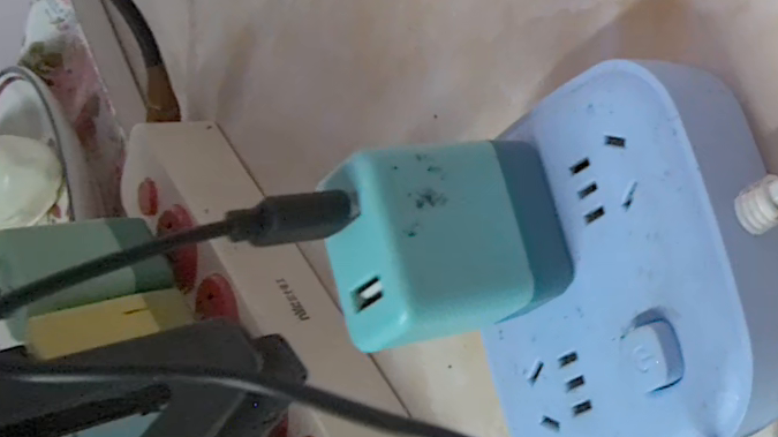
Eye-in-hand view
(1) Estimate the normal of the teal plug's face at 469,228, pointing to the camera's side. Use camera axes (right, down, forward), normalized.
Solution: (0.41, -0.34, -0.85)
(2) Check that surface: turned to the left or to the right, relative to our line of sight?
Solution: Right.
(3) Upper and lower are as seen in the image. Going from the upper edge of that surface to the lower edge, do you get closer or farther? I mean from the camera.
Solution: Closer.
